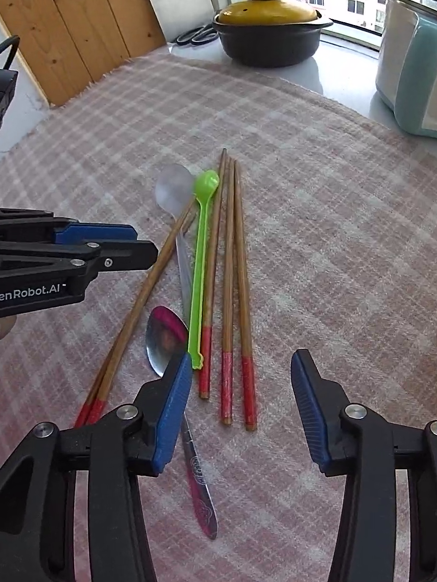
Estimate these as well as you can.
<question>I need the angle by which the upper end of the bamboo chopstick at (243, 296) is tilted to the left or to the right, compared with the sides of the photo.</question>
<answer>3° left.</answer>
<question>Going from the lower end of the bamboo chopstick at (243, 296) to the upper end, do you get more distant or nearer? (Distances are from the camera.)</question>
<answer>More distant.</answer>
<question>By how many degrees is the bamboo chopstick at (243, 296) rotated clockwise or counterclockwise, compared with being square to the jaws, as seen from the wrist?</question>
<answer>4° CCW.</answer>
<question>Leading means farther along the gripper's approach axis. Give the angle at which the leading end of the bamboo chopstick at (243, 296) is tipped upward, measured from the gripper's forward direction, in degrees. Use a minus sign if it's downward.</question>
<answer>51</answer>
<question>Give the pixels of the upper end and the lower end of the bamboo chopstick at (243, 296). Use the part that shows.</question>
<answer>(235, 161) and (251, 430)</answer>
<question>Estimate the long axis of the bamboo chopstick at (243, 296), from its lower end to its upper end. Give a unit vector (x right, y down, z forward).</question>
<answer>x=-0.02, y=-0.93, z=0.38</answer>
